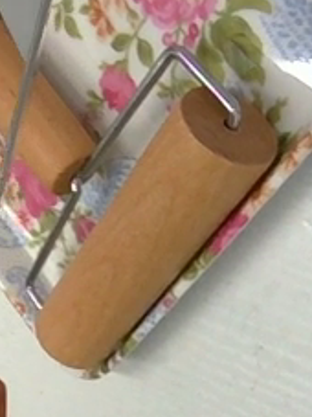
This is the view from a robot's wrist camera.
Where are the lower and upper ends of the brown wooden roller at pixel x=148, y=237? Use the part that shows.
x=59, y=361 and x=247, y=100
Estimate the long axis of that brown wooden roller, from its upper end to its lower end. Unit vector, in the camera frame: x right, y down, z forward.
[-0.46, 0.66, 0.59]
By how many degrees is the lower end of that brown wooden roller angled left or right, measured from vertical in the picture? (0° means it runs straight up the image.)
36 degrees left
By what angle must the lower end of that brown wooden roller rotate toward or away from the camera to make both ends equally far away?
turn it 40 degrees toward the camera
